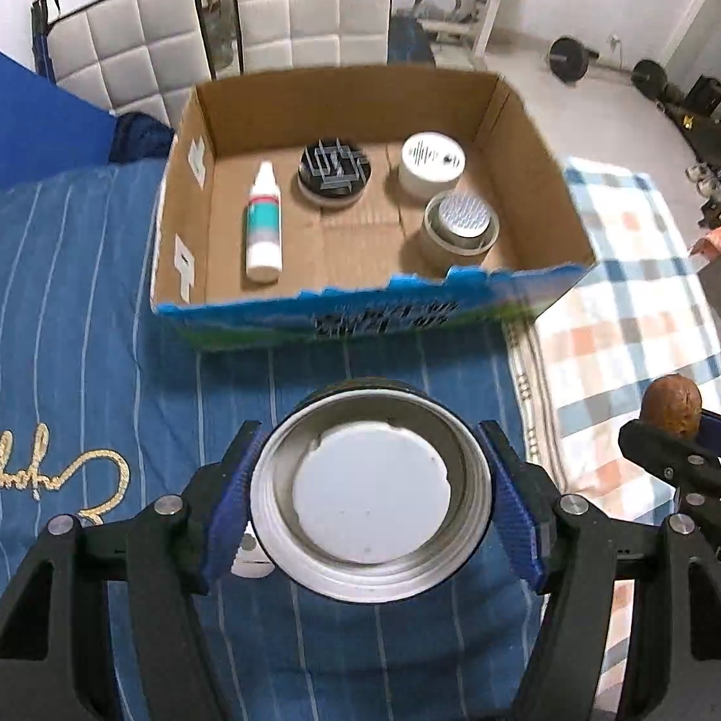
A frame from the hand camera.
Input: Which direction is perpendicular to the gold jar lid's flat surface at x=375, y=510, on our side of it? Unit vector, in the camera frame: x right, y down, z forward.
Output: [0.02, -0.18, -0.98]
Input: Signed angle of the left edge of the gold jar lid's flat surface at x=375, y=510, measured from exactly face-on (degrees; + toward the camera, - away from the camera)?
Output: 3
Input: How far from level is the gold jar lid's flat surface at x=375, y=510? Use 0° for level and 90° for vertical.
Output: 6 degrees
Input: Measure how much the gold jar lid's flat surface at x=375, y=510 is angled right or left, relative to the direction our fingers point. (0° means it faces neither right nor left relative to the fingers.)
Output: 1 degree right
